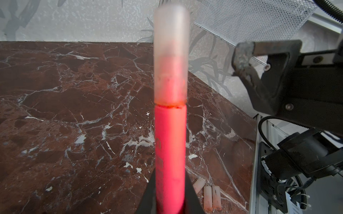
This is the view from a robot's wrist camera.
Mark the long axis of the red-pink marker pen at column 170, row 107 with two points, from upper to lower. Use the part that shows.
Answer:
column 170, row 3 and column 171, row 213
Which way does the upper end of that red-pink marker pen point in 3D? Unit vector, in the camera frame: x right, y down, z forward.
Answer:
(0.00, -0.98, -0.19)
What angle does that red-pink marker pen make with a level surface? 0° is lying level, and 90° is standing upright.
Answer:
53°
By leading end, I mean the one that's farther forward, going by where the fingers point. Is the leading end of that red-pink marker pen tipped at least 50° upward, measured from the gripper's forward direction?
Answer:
yes
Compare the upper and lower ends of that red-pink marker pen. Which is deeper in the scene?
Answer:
the lower end
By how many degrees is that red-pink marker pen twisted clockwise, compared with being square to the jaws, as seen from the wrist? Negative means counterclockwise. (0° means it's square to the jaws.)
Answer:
0
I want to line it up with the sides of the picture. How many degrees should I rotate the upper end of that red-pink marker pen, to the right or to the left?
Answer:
0°
